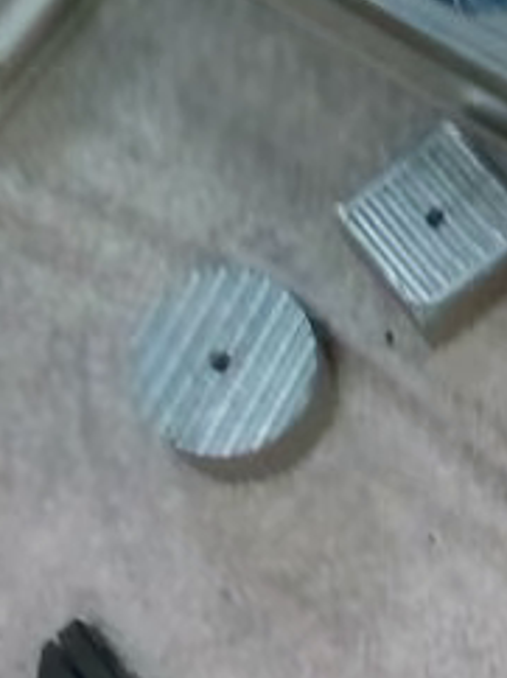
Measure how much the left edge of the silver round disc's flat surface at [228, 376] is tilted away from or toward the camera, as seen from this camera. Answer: Away by 15°
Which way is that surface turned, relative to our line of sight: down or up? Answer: Up
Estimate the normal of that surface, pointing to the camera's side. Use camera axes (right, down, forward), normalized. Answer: x=-0.23, y=-0.29, z=-0.93
